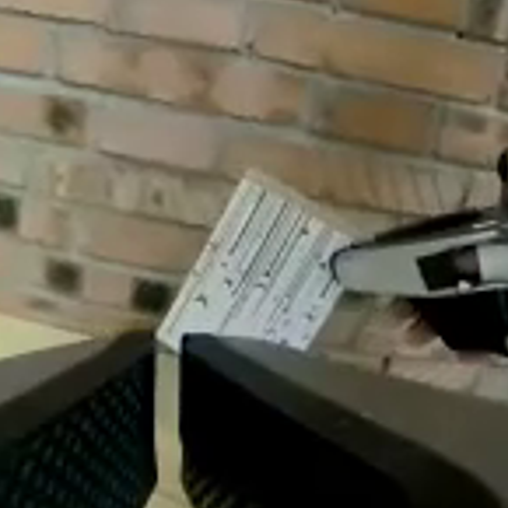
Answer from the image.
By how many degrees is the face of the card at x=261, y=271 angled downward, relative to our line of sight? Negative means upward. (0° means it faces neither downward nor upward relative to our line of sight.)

12

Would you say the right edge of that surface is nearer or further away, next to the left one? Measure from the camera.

Nearer

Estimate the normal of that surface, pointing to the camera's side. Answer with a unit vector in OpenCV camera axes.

(-0.21, 0.18, -0.96)

